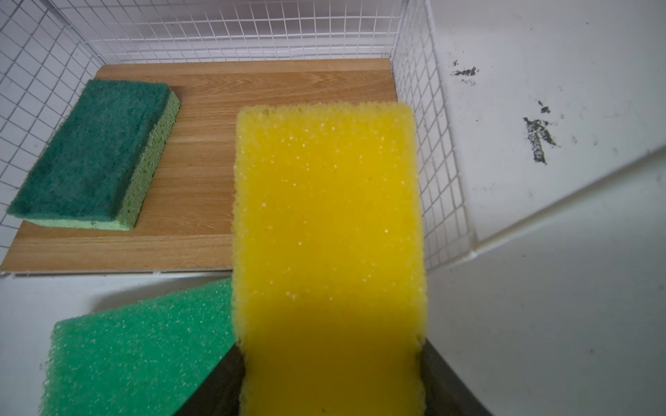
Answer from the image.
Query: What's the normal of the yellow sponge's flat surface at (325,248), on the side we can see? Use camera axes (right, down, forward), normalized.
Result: (-0.02, -0.12, -0.99)
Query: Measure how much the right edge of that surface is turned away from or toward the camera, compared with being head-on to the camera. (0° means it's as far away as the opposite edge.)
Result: 3° toward
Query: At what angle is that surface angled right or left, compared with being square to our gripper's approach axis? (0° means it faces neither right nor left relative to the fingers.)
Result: 2° left
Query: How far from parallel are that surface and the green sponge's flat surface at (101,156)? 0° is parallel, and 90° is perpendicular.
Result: 15°
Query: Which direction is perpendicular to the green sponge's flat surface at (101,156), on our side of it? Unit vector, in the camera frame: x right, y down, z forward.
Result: (-0.01, -0.38, -0.93)
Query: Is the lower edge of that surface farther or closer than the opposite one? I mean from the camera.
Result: Closer
